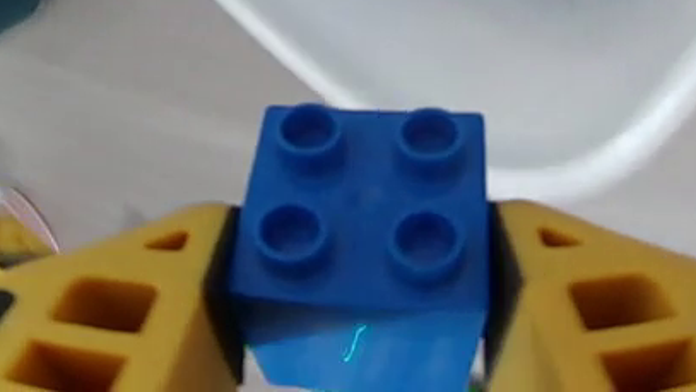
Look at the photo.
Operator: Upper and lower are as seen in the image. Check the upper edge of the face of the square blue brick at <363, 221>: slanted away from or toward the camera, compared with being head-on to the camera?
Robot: away
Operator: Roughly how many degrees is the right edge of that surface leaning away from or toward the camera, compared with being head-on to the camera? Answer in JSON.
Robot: {"direction": "toward", "degrees": 1}
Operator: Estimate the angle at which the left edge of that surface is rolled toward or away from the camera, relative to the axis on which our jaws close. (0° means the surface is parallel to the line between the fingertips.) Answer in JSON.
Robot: {"direction": "toward", "degrees": 1}
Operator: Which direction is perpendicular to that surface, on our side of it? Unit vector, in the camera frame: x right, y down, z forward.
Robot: (-0.02, -0.53, -0.85)
